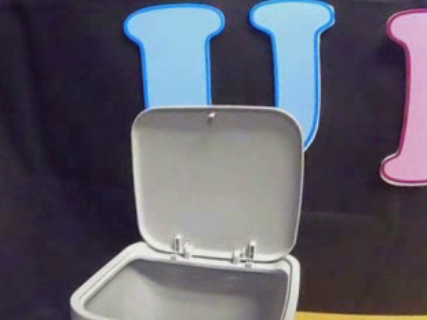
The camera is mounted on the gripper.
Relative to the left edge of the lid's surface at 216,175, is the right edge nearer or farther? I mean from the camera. nearer
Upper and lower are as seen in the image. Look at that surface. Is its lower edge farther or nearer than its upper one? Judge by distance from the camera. farther
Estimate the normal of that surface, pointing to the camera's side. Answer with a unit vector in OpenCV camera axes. x=-0.18, y=0.28, z=-0.94
